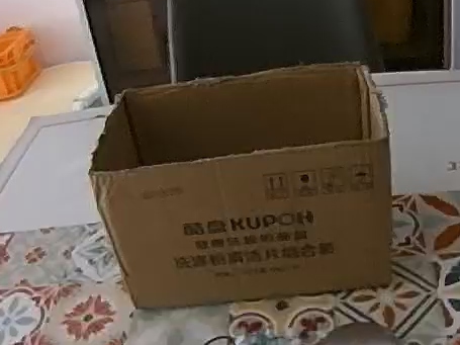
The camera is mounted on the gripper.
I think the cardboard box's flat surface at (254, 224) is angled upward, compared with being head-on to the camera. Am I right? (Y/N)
N
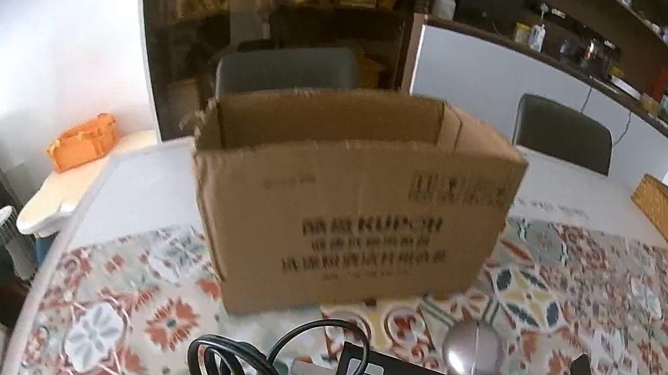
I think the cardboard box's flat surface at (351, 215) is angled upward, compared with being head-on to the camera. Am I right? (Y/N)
N
